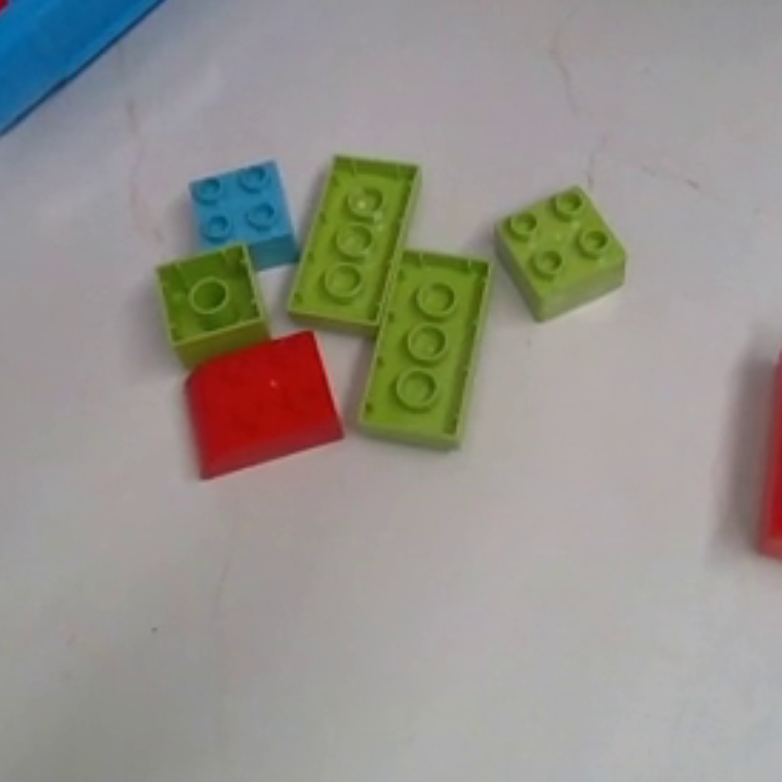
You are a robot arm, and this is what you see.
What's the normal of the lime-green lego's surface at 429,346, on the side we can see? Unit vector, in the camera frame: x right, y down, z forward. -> (-0.11, -0.41, -0.90)
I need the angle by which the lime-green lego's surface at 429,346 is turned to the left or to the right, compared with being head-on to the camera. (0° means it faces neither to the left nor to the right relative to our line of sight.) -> Left by 6 degrees
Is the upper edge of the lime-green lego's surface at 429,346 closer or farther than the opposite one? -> Farther
